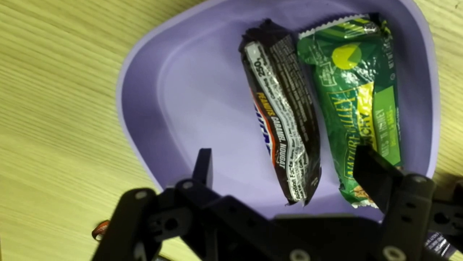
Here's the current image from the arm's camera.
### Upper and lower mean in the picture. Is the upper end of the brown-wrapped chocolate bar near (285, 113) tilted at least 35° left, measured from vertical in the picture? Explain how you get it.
Ends: upper (260, 22); lower (309, 204)
Result: Nope

